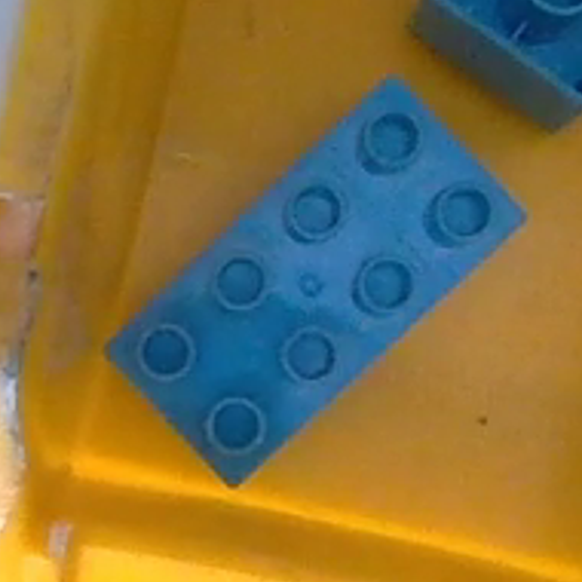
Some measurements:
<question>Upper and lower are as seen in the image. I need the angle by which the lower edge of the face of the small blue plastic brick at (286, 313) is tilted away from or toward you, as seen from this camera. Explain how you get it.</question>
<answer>Normal (right, down, forward): x=0.05, y=-0.10, z=-0.99
Result: Toward by 4 degrees.</answer>
